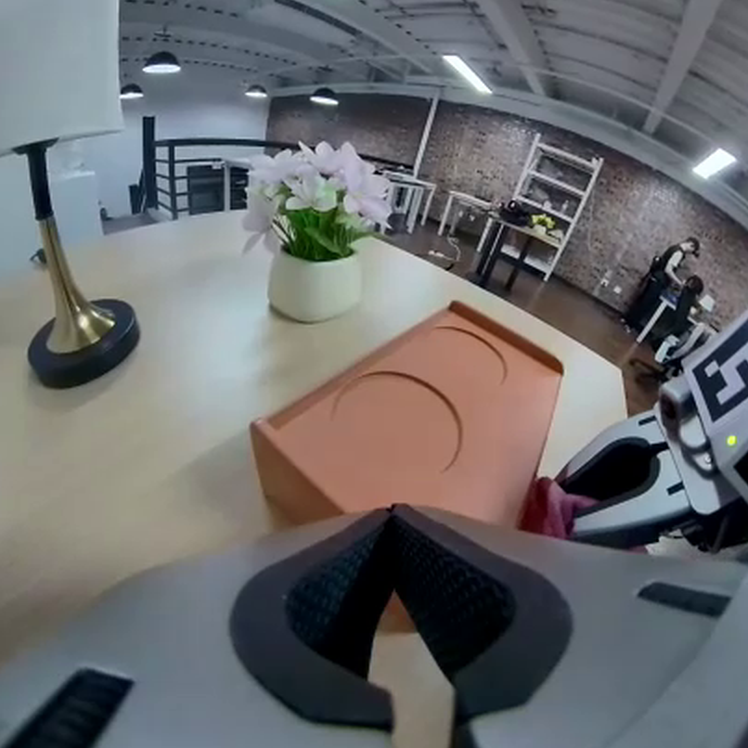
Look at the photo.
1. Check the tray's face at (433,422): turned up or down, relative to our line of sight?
Up
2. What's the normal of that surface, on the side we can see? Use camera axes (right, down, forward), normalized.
(0.20, -0.71, -0.68)
